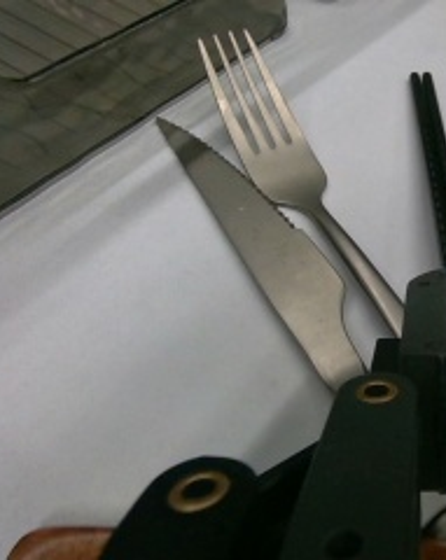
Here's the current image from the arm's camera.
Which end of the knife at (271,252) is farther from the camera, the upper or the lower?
the upper end
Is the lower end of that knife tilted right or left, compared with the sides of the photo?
right
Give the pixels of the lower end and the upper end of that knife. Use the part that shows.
(361,374) and (170,113)
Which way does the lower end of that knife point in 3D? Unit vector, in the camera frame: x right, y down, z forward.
x=0.42, y=0.69, z=-0.59
